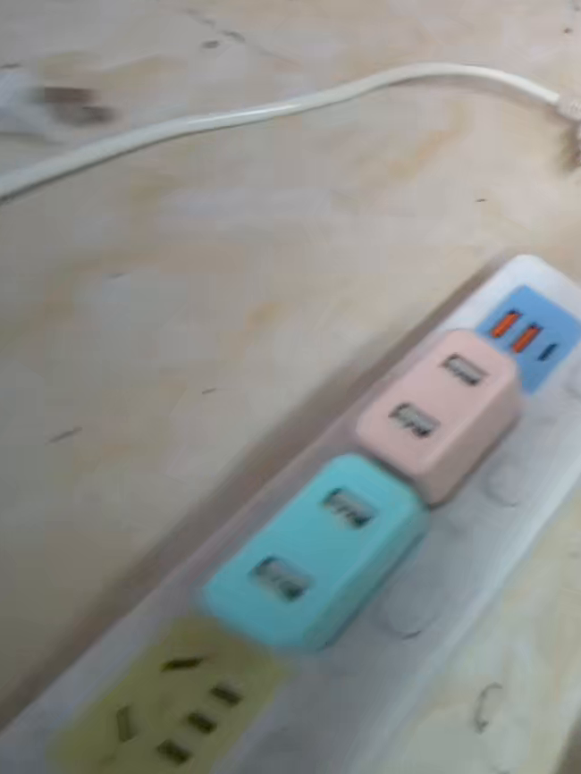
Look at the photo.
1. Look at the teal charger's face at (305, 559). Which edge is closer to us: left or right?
Right
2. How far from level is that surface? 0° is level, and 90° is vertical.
7 degrees
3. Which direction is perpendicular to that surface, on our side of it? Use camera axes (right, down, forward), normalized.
x=-0.17, y=-0.32, z=-0.93
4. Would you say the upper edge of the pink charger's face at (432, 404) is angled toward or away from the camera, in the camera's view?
Away
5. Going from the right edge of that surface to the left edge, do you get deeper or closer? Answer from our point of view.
Deeper
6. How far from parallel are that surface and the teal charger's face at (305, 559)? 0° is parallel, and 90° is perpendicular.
5 degrees
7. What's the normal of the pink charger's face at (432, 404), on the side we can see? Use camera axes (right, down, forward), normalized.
x=-0.25, y=-0.36, z=-0.90
